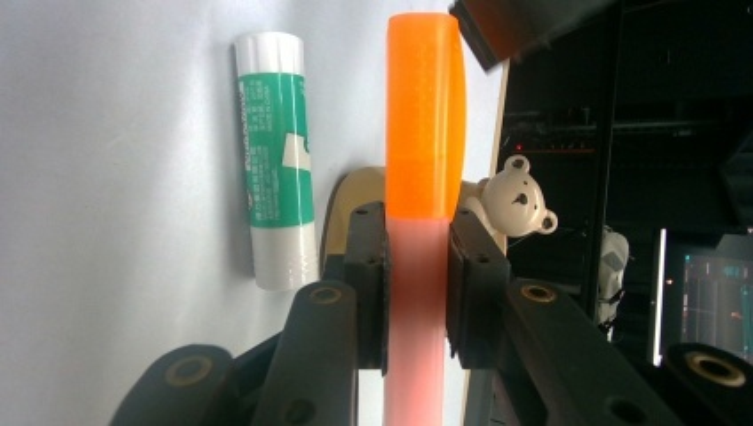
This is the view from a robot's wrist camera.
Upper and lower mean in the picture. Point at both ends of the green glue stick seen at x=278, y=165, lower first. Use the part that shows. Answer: x=286, y=289 and x=270, y=32
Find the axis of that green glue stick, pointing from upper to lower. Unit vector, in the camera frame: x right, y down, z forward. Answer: x=0.03, y=0.99, z=0.16
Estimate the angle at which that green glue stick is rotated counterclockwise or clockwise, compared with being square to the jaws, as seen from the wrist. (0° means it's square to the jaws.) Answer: 2 degrees counterclockwise
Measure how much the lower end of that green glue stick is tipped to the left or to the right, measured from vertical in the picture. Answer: 4 degrees to the right
